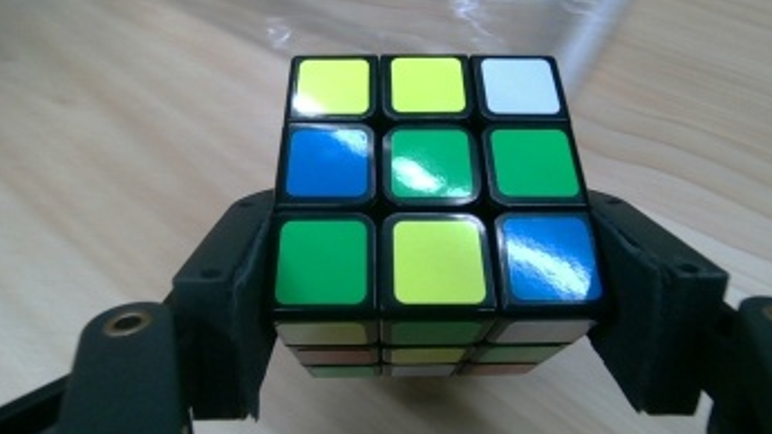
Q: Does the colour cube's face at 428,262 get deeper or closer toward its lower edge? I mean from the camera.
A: closer
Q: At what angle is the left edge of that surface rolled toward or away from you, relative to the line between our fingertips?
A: 0°
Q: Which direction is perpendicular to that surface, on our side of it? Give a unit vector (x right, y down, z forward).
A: [0.01, -0.43, -0.90]
